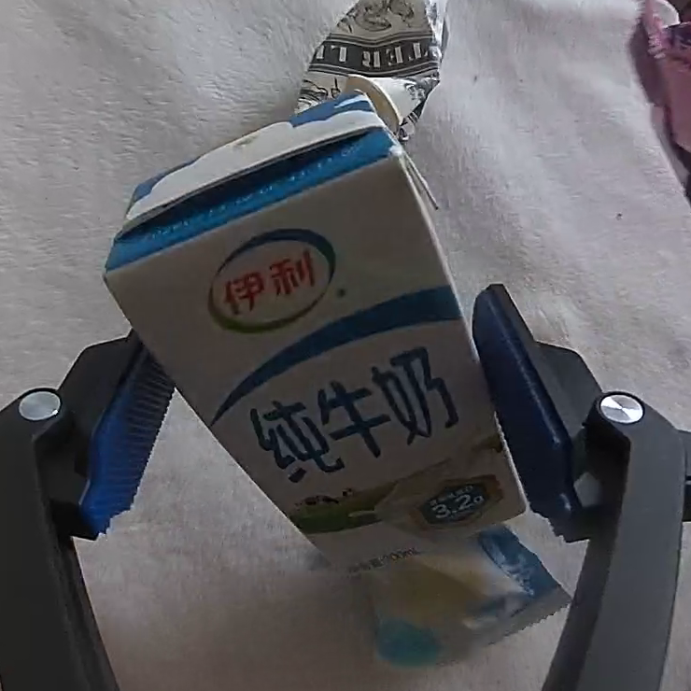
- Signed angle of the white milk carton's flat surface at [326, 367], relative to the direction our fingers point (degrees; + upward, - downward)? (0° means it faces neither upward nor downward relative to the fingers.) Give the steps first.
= Normal (right, down, forward): x=0.15, y=0.57, z=-0.81
Fingers: x=-0.03, y=-0.57, z=0.82
Result: 0
